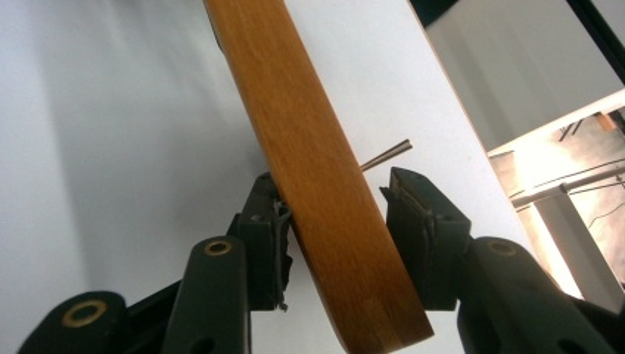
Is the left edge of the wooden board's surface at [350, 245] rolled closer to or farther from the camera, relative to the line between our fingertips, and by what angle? 0°
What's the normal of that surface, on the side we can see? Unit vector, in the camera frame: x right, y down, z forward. x=0.02, y=-0.28, z=-0.96
